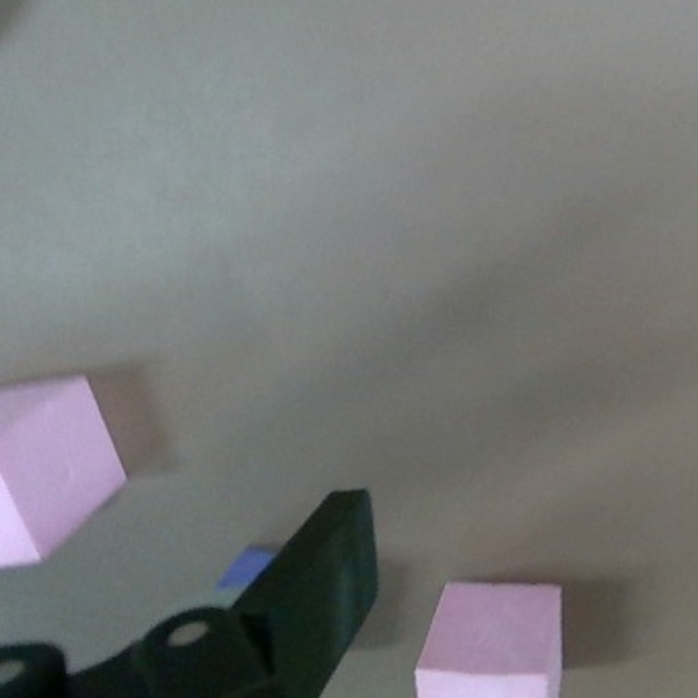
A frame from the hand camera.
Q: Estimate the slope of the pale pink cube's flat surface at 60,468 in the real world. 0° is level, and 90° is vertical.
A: 81 degrees
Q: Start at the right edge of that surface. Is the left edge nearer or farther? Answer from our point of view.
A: Nearer
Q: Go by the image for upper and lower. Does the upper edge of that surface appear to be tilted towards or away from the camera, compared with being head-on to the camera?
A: Away
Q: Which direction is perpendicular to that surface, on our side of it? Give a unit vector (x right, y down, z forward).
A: (0.94, -0.17, -0.30)
